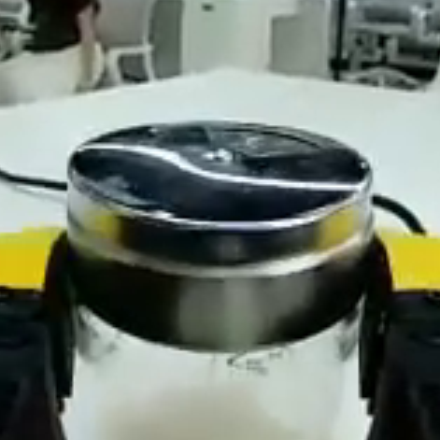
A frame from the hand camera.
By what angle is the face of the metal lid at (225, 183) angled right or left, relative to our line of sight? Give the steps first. Normal (right, down, forward): (0.03, -0.85, -0.52)
Result: 4° right.
